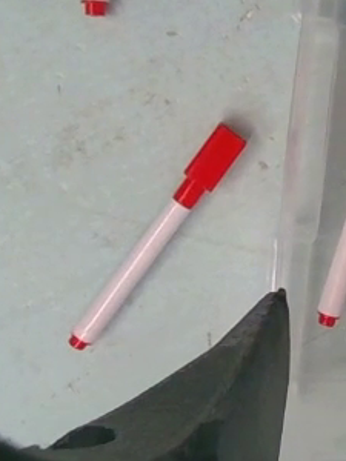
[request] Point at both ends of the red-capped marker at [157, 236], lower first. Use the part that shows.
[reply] [74, 348] and [234, 132]
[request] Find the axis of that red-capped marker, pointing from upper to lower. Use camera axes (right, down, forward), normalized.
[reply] x=-0.56, y=0.78, z=0.26
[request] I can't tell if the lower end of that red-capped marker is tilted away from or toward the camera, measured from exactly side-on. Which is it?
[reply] away from the camera
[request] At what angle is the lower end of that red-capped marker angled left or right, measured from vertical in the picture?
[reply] left by 37 deg
